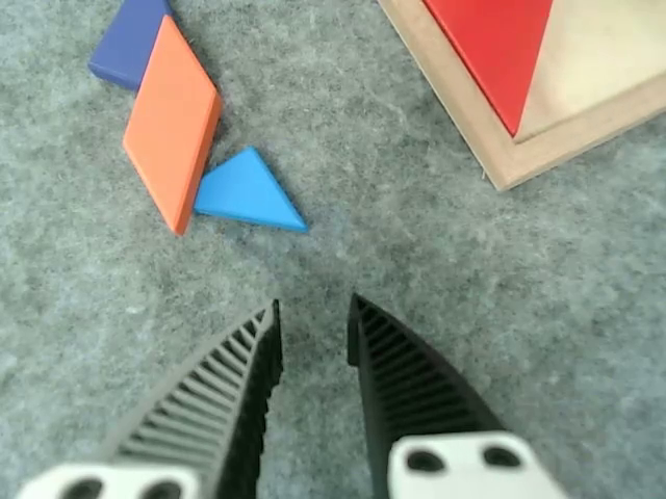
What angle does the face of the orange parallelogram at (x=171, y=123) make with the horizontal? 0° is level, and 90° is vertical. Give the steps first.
Normal (right, down, forward): [-0.06, -0.20, -0.98]
Up: [-0.04, -0.24, -0.97]
Result: 2°.
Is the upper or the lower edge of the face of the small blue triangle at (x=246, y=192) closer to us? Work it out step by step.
Normal (right, down, forward): [-0.06, -0.21, -0.98]
Result: Lower.
